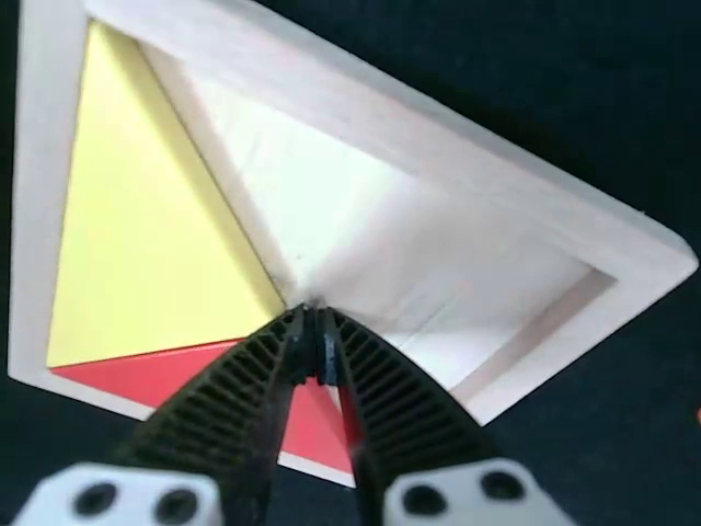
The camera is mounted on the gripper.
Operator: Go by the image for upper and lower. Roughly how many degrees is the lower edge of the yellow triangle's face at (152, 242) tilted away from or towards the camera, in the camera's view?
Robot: away by 41 degrees
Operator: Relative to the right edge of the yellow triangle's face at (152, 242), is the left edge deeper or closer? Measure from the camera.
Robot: deeper
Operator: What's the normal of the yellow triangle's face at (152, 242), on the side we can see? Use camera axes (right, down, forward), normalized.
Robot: x=-0.07, y=0.65, z=-0.76
